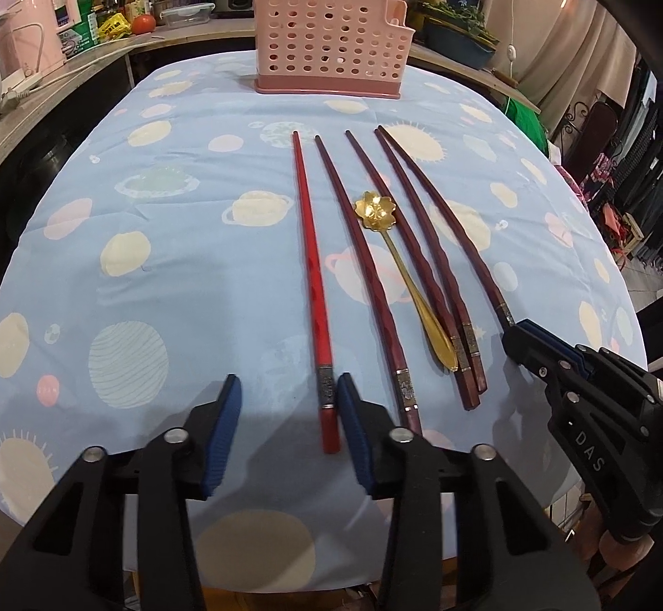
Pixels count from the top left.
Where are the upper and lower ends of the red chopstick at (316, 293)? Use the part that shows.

(294, 132) and (331, 454)

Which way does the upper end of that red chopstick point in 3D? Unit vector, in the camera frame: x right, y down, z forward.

x=-0.12, y=-0.90, z=0.43

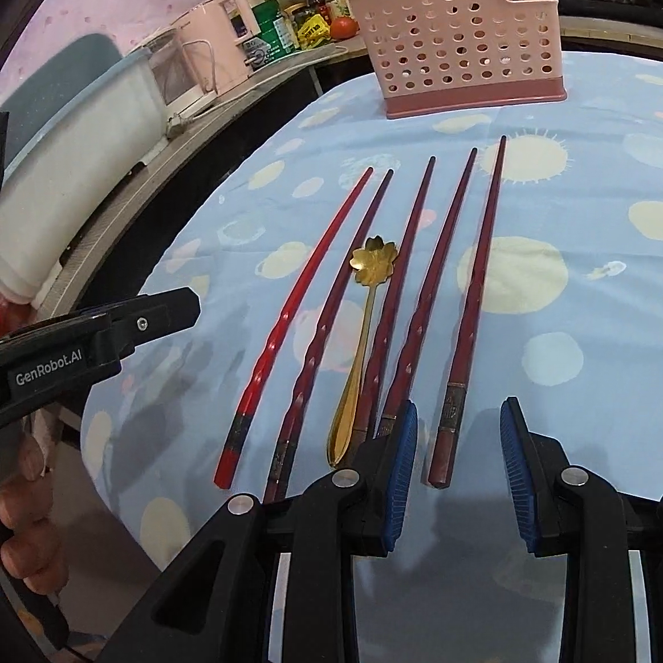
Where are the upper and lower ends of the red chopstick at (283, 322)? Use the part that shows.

(371, 167) and (221, 488)

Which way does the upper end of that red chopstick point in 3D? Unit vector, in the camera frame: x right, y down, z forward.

x=0.35, y=-0.84, z=0.41

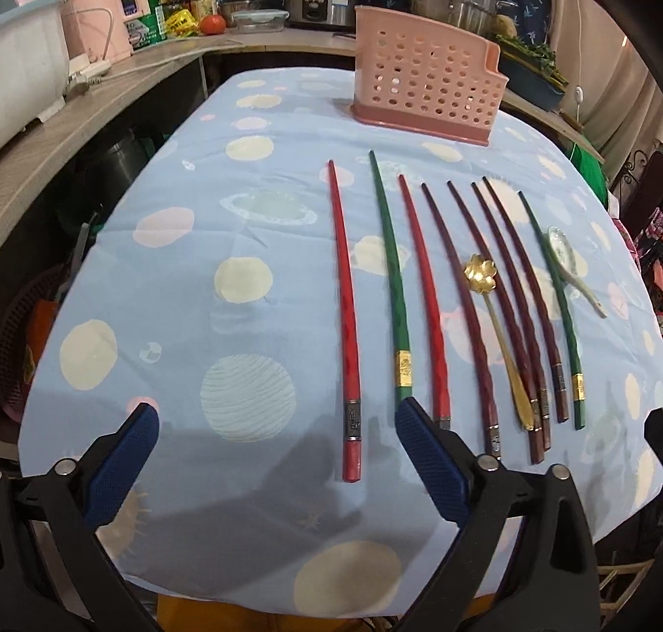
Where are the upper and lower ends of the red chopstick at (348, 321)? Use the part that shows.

(330, 160) and (351, 482)

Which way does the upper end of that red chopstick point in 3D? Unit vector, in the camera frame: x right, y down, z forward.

x=-0.04, y=-0.88, z=0.47

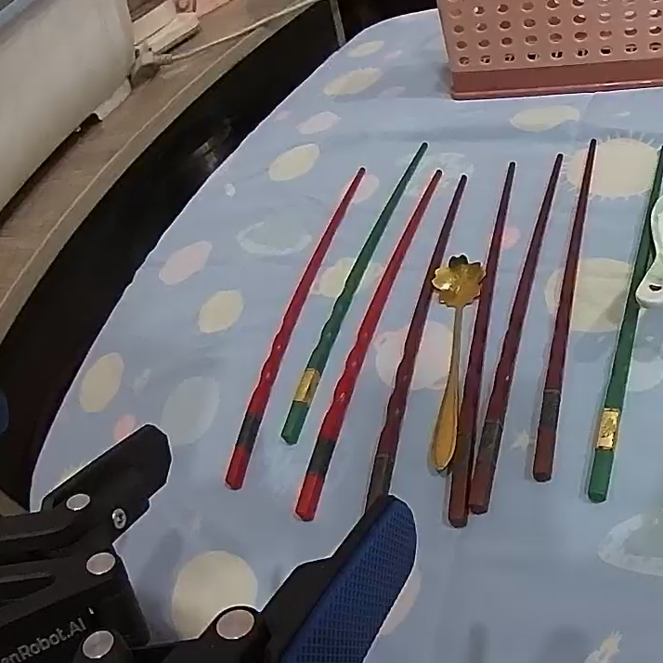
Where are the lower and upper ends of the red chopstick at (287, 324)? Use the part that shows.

(231, 488) and (362, 168)

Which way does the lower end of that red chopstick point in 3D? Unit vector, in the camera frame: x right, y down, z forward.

x=-0.30, y=0.78, z=-0.55

